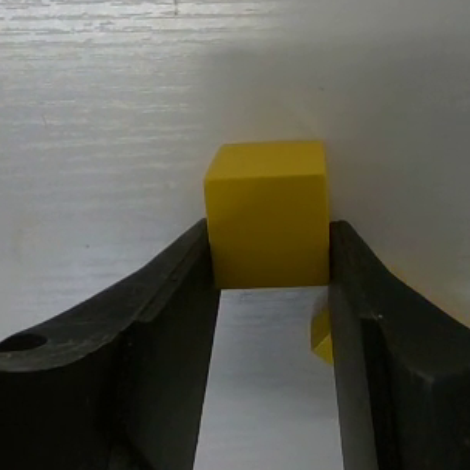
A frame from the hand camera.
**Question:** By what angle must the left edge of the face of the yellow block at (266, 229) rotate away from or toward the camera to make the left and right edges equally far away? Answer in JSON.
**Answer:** {"turn": "toward", "degrees": 5}

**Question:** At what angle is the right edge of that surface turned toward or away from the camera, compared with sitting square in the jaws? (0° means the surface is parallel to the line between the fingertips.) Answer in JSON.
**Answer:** {"direction": "toward", "degrees": 1}

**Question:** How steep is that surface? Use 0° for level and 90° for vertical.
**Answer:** 1°

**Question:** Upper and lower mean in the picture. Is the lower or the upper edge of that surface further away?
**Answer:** The lower edge

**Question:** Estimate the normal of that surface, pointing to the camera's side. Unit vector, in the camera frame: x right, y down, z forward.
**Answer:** x=-0.12, y=0.38, z=-0.92

